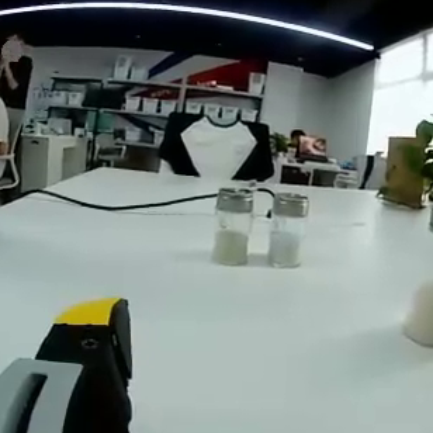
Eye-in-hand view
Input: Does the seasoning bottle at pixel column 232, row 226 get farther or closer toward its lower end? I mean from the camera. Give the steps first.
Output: Ends: lower column 228, row 265; upper column 237, row 187
Axis, upper to lower (right, down, forward): [-0.11, 0.96, 0.25]
Result: farther
